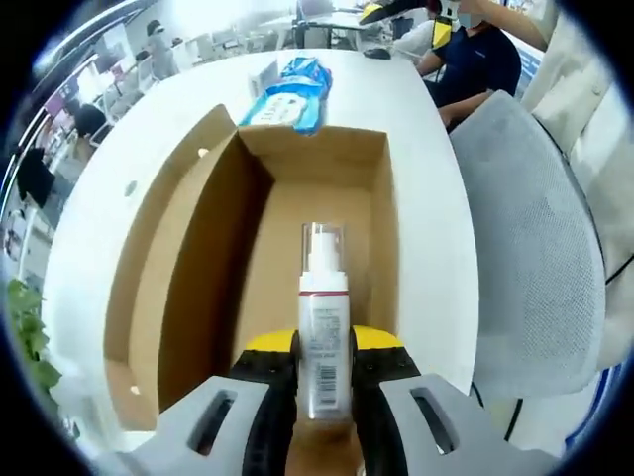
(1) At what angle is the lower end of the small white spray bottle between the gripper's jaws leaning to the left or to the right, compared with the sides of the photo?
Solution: 1° right
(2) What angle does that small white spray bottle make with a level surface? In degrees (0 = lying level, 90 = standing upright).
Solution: 1°
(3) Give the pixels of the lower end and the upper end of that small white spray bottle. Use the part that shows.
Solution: (325, 421) and (322, 222)
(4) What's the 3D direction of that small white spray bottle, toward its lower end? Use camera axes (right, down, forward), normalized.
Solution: (0.00, 0.91, -0.42)
